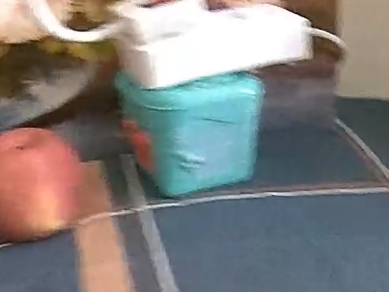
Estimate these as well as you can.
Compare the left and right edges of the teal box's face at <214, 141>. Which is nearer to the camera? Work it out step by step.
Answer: Normal (right, down, forward): (0.44, 0.44, -0.78)
Result: the left edge
